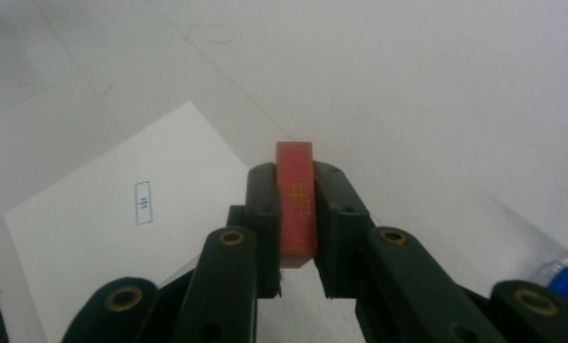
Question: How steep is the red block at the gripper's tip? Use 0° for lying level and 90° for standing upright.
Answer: 0°

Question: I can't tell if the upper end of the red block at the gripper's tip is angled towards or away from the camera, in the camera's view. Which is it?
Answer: away

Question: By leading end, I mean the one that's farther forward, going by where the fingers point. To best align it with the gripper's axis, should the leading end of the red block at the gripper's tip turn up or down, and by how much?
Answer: turn it 42° down

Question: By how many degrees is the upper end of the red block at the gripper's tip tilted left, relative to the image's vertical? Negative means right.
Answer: 3

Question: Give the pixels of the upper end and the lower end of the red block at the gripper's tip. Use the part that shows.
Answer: (294, 141) and (300, 267)

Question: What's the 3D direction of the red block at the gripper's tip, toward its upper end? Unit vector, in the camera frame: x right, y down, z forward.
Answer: x=-0.02, y=-0.87, z=0.49

